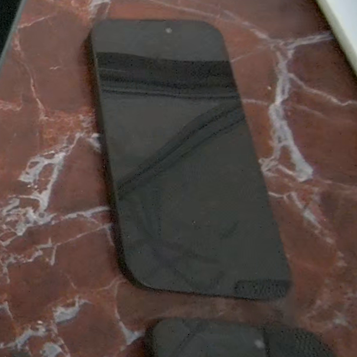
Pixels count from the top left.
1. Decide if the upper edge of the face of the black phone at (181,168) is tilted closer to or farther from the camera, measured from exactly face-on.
Farther.
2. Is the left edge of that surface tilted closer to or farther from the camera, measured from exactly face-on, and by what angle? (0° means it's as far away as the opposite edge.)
Closer by 33 deg.
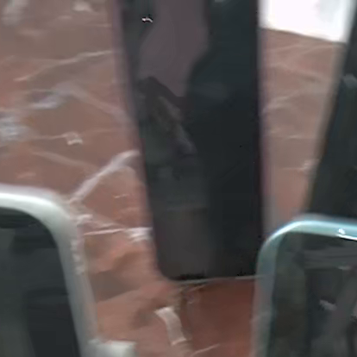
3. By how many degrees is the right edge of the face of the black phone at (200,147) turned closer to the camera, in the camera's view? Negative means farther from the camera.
-2
